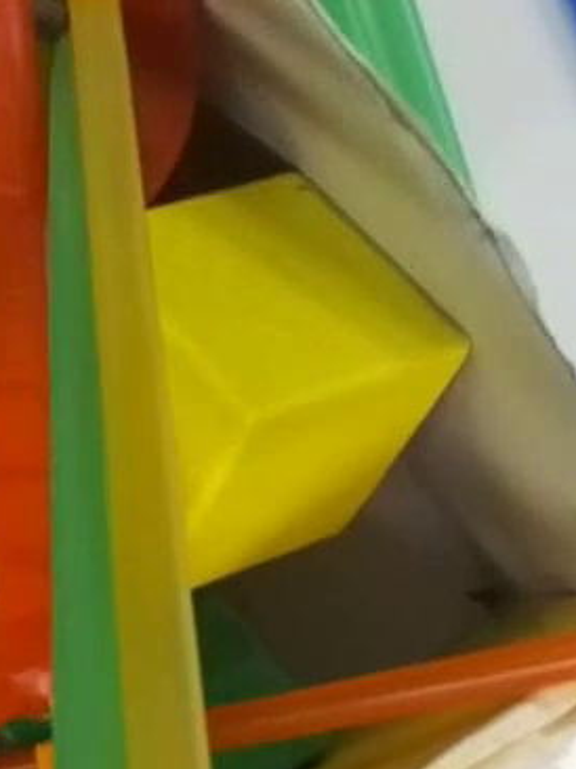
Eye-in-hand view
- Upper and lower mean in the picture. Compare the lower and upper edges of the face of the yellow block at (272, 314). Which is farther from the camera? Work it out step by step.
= Normal (right, down, forward): (0.36, -0.71, -0.61)
Result: the upper edge
